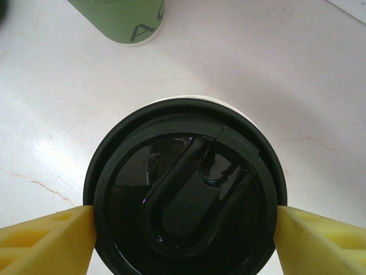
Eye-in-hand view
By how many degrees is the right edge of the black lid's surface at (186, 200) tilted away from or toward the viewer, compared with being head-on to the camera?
0 degrees

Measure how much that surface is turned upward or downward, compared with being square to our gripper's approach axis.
up by 24 degrees

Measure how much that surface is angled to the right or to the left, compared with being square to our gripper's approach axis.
left by 1 degree

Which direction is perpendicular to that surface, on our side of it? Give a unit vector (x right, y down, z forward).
(-0.01, 0.05, -1.00)

